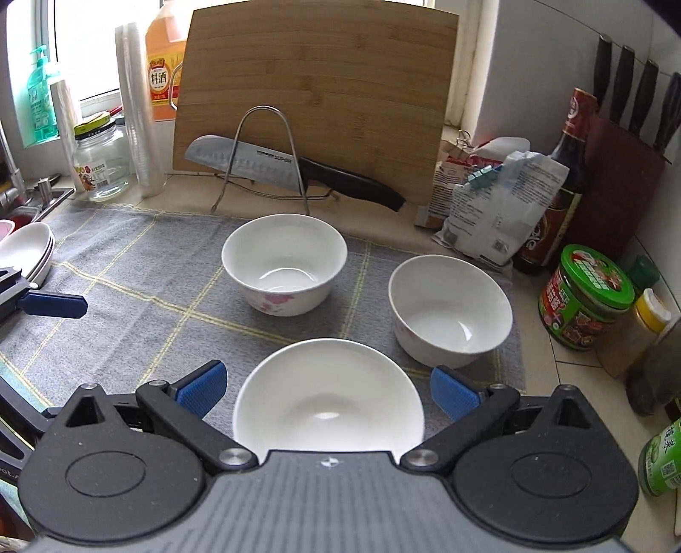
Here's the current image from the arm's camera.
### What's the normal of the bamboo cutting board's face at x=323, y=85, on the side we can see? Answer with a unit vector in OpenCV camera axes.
x=-0.17, y=0.38, z=-0.91

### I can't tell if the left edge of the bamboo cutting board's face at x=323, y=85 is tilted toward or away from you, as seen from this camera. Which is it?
Away

